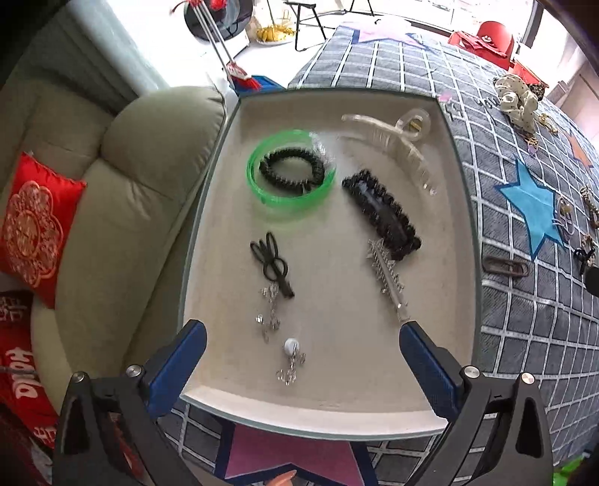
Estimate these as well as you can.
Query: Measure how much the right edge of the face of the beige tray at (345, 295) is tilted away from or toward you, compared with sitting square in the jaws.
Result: toward me by 9°
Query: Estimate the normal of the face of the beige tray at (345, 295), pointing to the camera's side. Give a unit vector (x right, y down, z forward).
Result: (-0.15, -0.28, -0.95)
